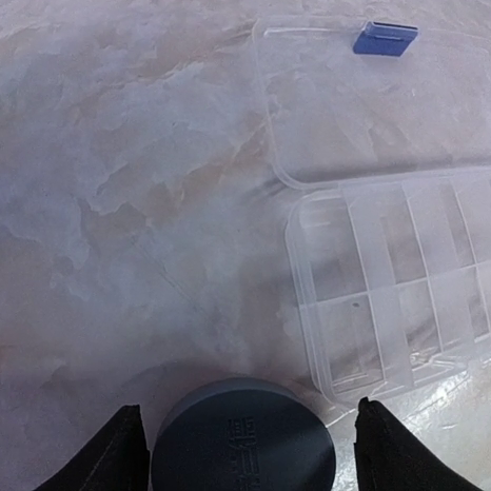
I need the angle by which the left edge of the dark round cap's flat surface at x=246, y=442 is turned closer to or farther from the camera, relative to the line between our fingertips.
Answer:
Closer by 8 deg.
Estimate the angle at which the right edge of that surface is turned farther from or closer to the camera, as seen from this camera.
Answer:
Farther by 8 deg.
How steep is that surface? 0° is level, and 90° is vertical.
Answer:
2 deg.
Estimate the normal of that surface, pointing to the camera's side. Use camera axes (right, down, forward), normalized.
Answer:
x=0.13, y=-0.18, z=-0.97
